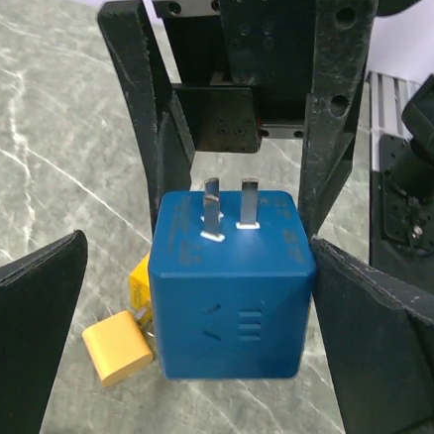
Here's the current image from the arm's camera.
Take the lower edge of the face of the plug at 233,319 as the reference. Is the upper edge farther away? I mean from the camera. No.
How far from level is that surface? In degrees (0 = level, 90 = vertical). 71 degrees.
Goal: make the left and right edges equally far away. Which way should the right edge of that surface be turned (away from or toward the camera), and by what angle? Turn it 2 degrees toward the camera.
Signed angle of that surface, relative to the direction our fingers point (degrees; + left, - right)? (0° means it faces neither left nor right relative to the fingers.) 0
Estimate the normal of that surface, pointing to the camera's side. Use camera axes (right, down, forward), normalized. (-0.01, 0.53, -0.85)
